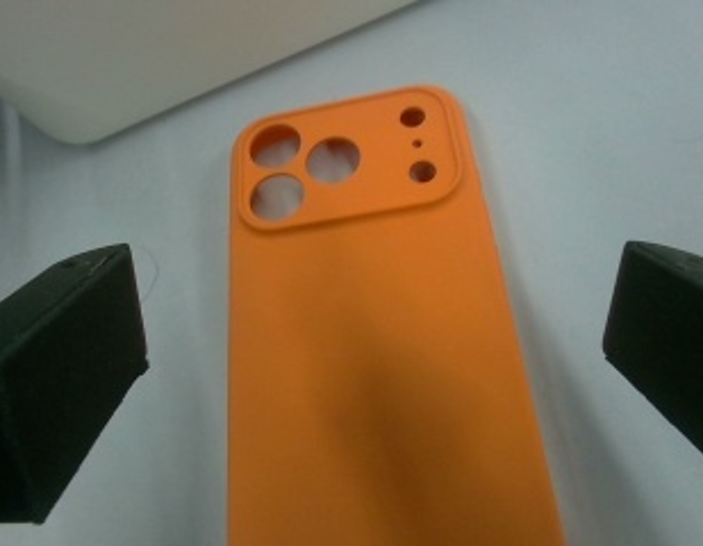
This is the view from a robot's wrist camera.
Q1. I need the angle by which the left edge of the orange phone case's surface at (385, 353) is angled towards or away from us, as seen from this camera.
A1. away from us by 6°

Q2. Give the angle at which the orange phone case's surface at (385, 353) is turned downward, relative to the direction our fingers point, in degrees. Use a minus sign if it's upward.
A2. -41

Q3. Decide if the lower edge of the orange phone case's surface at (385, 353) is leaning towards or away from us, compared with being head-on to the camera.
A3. towards us

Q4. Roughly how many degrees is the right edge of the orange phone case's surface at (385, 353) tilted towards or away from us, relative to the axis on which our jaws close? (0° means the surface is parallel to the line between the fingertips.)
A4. towards us by 12°

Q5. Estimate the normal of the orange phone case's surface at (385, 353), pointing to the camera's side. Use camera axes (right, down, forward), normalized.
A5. [-0.17, -0.38, -0.91]

